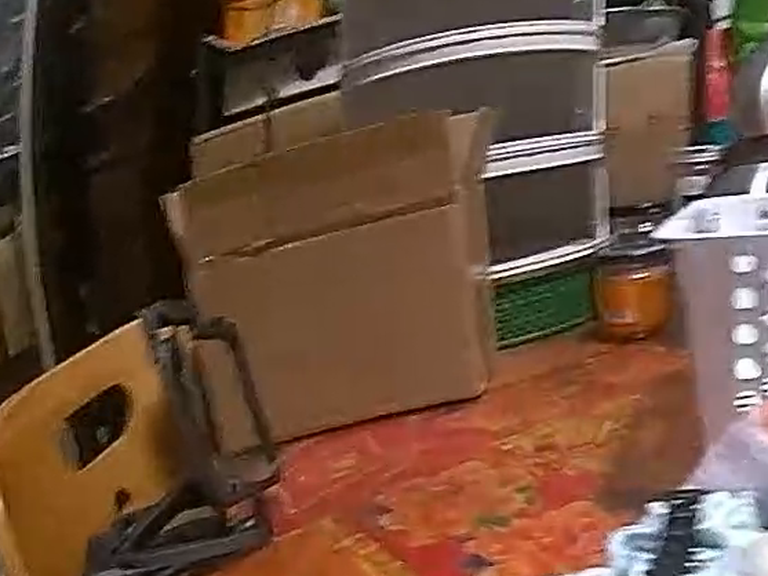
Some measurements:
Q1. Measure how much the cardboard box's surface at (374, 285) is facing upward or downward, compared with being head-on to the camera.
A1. down by 13°

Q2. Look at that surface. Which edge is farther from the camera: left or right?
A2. left

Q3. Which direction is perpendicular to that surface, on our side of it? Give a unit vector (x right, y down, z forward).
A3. [-0.19, 0.22, -0.96]

